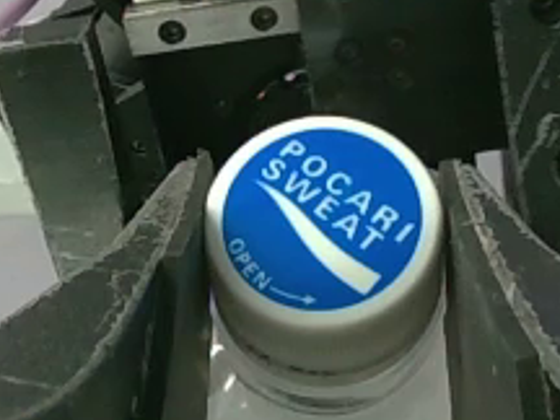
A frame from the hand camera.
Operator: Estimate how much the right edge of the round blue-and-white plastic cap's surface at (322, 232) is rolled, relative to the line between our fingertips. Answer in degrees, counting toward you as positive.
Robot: 1
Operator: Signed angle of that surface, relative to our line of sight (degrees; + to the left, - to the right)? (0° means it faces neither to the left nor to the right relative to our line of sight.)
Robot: 2
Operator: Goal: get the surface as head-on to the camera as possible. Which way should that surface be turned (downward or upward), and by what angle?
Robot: Turn it downward by 20 degrees
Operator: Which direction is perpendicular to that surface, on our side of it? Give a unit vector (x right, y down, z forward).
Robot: (-0.07, -0.36, -0.93)
